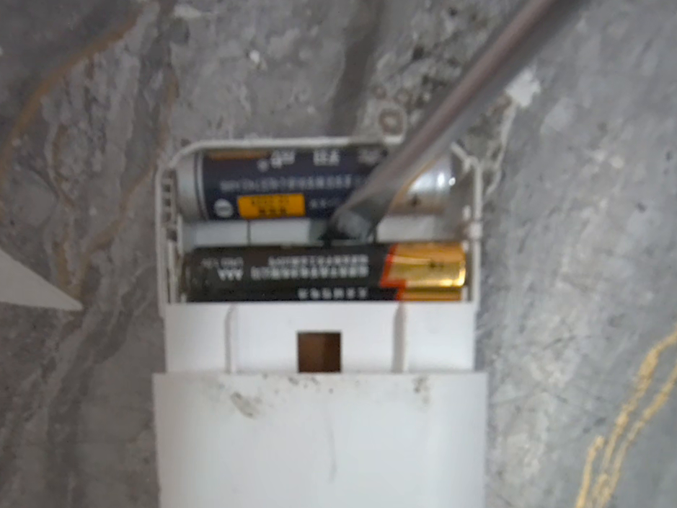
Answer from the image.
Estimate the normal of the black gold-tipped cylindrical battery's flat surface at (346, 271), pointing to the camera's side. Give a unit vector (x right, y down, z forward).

(0.01, -0.23, -0.97)

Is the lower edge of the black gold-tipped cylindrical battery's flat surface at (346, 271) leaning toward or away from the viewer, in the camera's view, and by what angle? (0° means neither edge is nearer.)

11° toward.

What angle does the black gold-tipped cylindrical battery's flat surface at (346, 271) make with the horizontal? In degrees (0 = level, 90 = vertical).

4°.

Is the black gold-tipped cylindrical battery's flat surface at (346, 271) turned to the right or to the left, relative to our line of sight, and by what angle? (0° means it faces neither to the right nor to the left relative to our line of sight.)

2° right.

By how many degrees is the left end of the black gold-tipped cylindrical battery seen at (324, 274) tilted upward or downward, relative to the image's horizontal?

2° down.

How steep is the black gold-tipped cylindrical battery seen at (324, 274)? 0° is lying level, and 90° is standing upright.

1°.

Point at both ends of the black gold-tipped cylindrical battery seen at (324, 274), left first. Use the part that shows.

(182, 277) and (466, 270)

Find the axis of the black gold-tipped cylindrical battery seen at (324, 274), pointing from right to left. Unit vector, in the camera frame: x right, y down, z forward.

(-1.00, 0.02, -0.01)

